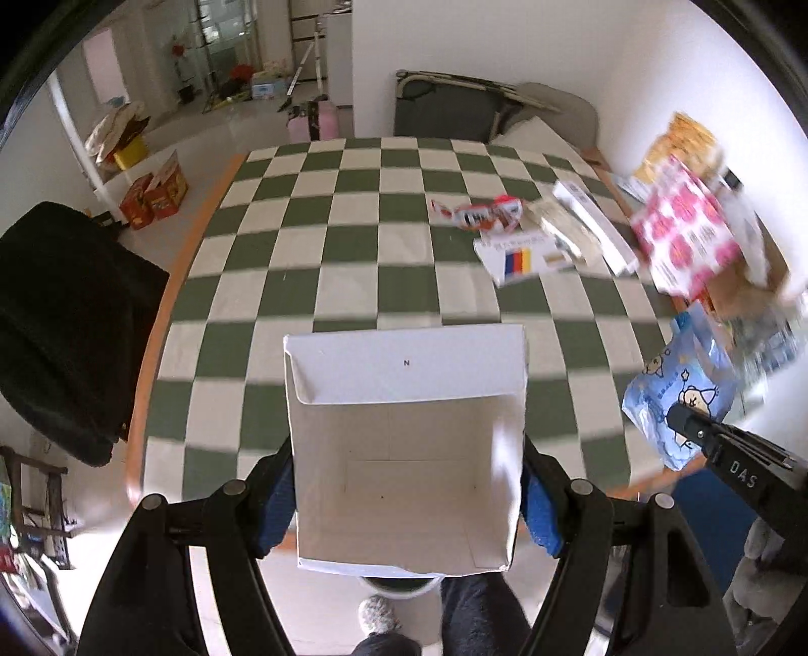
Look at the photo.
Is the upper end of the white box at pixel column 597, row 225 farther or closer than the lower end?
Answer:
Farther.
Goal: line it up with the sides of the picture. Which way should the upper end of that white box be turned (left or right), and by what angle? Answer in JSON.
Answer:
{"turn": "right", "degrees": 39}
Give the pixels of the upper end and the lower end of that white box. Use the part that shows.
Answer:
column 558, row 180 and column 632, row 273
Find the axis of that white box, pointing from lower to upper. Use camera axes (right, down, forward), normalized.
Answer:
[-0.31, -0.84, 0.44]
